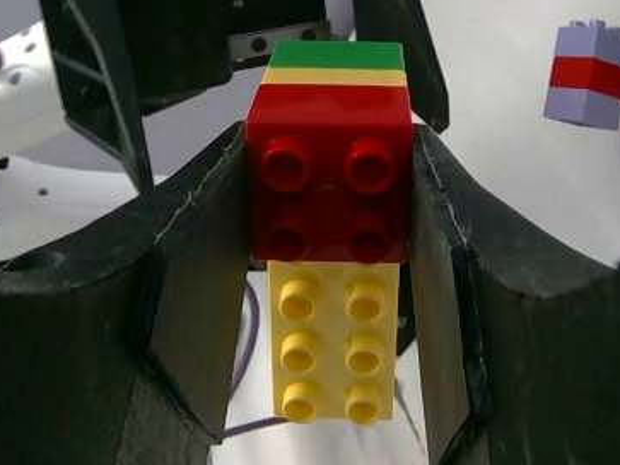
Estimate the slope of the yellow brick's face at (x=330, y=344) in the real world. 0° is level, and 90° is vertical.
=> 76 deg
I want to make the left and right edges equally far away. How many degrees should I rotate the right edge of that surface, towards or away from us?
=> Turn it towards us by 6 deg
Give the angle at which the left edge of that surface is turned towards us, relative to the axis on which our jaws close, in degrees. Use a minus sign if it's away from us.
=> 7
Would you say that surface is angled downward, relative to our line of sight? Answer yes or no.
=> Yes
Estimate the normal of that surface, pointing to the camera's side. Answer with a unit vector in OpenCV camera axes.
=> [0.05, 0.58, -0.81]
